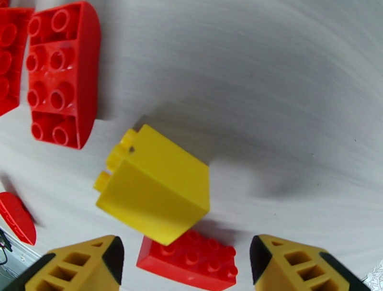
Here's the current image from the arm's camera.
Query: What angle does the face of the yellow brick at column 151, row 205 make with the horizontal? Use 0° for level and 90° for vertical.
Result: 3 degrees
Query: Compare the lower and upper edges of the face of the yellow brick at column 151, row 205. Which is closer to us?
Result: the upper edge
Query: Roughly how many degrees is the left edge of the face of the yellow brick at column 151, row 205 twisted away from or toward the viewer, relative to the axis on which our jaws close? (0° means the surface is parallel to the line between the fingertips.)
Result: away from the viewer by 3 degrees
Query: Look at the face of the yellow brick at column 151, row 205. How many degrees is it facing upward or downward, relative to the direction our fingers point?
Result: upward by 3 degrees
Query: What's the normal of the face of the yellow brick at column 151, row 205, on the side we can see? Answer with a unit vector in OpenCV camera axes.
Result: (-0.05, 0.40, -0.91)
